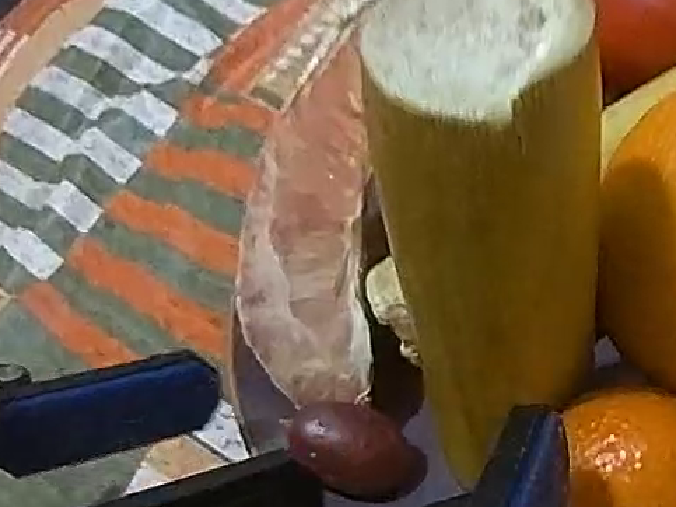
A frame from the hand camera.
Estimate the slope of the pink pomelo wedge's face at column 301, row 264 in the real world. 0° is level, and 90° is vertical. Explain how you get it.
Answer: Normal (right, down, forward): (-0.62, -0.03, -0.79)
Up: (-0.45, -0.60, -0.66)
Result: 36 degrees
